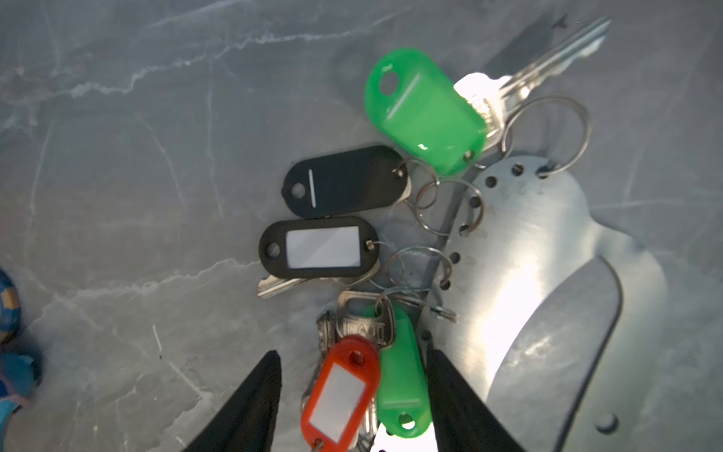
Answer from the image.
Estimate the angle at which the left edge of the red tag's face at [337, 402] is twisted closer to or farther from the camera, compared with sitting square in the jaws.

farther by 14°

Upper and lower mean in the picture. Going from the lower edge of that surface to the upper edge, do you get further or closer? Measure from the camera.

closer

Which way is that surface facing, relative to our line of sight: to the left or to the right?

left

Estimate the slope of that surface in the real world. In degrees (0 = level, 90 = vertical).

6°

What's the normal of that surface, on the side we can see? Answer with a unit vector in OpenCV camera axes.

[-0.19, 0.08, -0.98]

